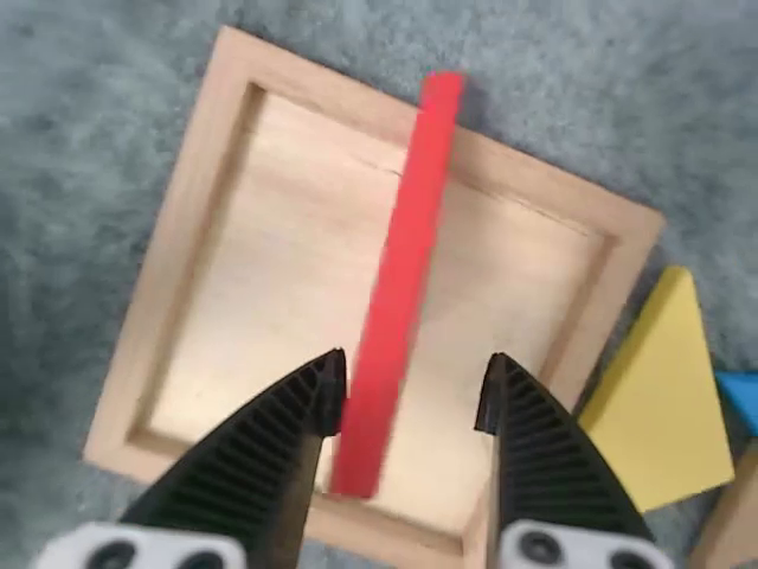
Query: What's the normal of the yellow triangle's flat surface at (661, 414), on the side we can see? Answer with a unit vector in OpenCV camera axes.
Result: (0.01, 0.21, -0.98)
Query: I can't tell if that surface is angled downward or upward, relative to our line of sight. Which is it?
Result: Downward
